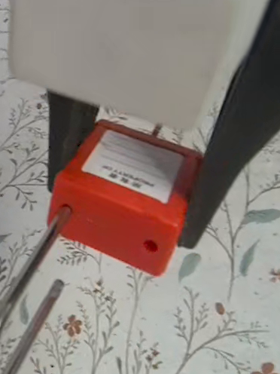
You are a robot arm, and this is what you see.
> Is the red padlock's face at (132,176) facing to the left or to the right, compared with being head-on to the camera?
right
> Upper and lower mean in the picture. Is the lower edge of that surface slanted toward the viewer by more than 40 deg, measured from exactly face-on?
yes
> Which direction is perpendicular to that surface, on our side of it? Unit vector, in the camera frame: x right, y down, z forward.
(0.24, -0.78, -0.58)
